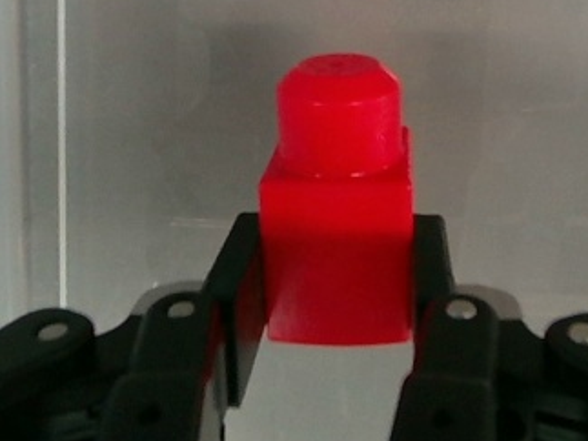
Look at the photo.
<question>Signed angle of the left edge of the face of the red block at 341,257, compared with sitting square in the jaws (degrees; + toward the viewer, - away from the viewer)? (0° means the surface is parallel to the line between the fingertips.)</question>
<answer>-1</answer>
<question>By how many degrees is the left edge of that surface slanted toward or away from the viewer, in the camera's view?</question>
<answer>4° away from the viewer.</answer>
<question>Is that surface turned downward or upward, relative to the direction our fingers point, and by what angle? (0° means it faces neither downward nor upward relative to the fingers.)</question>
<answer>4° downward.</answer>
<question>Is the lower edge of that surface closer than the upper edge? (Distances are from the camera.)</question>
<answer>No.</answer>
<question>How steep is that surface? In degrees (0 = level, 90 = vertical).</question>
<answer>5°.</answer>
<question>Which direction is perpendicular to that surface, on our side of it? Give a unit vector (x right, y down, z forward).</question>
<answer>x=-0.13, y=0.42, z=-0.90</answer>
